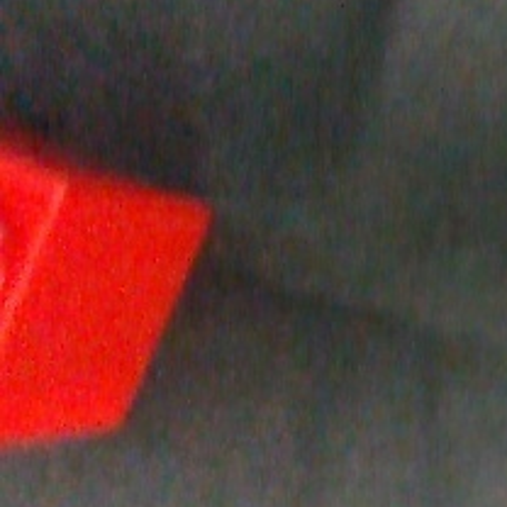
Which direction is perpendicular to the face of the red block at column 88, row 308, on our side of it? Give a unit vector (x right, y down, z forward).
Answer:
[0.85, 0.39, -0.36]
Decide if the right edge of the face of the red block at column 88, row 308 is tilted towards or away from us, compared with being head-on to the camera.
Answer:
away
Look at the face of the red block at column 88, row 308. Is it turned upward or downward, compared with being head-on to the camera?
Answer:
down
